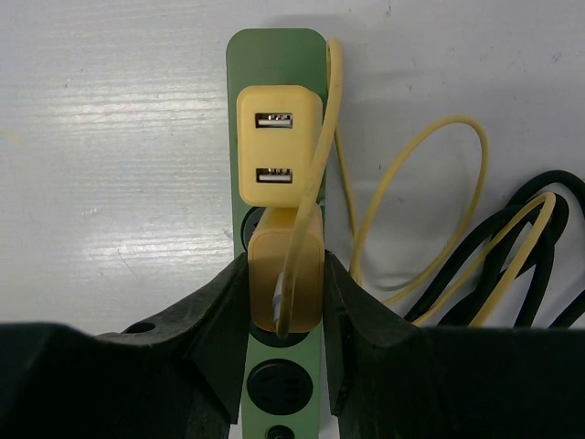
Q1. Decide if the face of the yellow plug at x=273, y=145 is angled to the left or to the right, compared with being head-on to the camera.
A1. Left.

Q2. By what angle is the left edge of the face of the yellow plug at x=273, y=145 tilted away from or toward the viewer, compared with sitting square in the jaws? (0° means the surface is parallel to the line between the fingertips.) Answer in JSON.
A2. {"direction": "away", "degrees": 6}

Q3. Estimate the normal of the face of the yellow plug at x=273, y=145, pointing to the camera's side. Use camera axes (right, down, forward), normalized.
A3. [-0.13, 0.25, -0.96]

